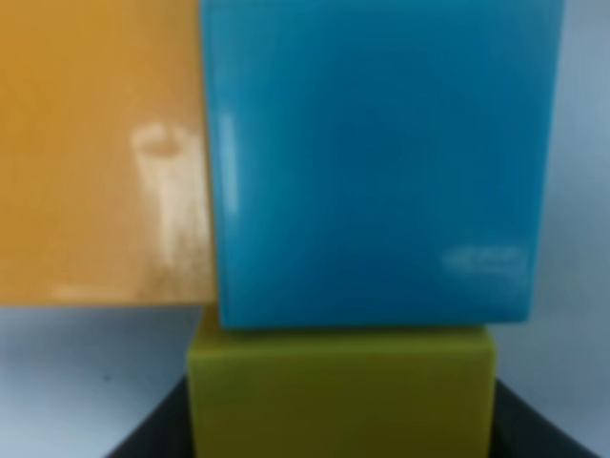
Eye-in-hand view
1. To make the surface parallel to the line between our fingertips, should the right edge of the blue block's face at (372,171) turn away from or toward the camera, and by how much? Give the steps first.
Normal (right, down, forward): [0.00, 0.23, -0.97]
Line between the fingertips: [1.00, -0.01, 0.00]
Result: 0 degrees.
